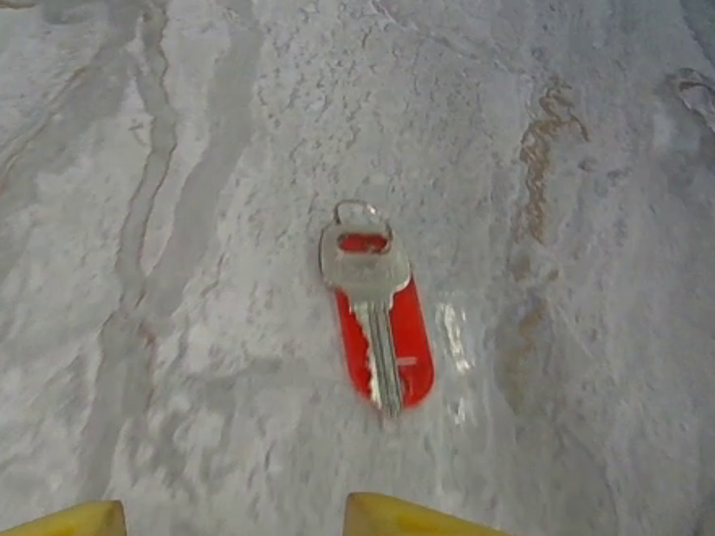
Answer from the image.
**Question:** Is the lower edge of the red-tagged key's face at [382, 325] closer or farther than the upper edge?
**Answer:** Closer.

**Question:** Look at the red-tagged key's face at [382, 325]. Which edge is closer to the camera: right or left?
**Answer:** The left edge.

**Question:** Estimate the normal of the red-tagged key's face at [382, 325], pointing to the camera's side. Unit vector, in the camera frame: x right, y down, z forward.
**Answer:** x=0.32, y=-0.41, z=-0.85

